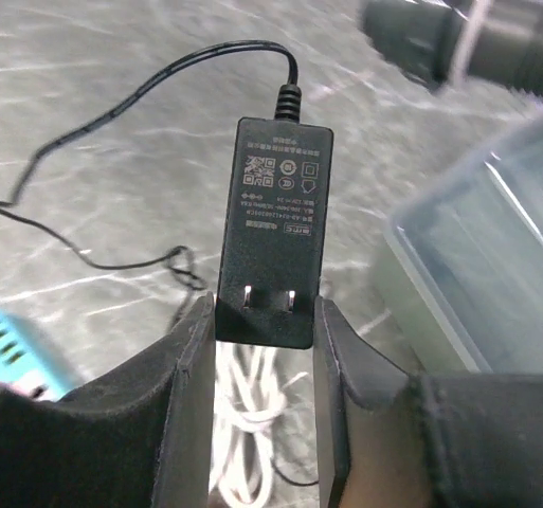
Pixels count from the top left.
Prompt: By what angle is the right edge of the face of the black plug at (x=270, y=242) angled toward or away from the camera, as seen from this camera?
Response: 0°

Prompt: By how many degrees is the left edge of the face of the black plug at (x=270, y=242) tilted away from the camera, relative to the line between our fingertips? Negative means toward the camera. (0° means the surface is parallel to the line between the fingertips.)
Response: -3

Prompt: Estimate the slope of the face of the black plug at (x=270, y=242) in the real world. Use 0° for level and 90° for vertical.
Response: 14°

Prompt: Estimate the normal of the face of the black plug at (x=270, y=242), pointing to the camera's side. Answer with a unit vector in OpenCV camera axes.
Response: (0.00, -0.10, -0.99)

